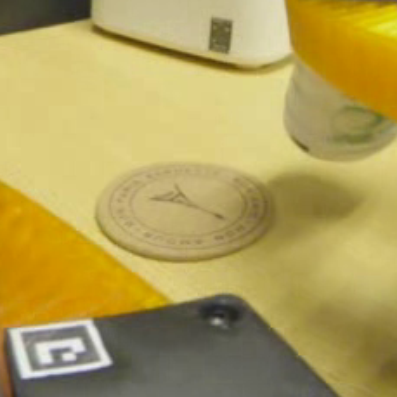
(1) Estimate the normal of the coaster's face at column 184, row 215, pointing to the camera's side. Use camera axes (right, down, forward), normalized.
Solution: (0.07, -0.80, -0.60)
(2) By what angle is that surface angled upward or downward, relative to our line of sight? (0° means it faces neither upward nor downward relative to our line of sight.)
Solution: 51 degrees upward.
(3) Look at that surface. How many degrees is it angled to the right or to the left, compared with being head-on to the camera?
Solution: 6 degrees to the right.
